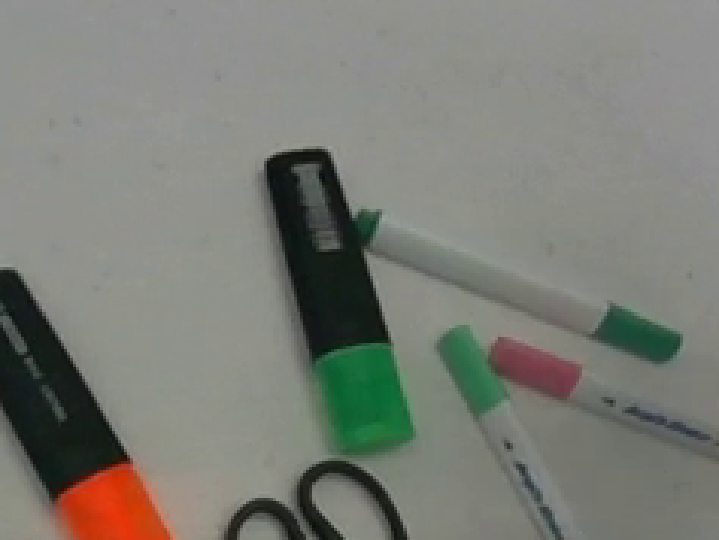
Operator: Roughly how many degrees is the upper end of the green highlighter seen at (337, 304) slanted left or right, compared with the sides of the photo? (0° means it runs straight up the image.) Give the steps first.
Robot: Ends: upper (296, 149); lower (376, 451)
Result: left by 15 deg
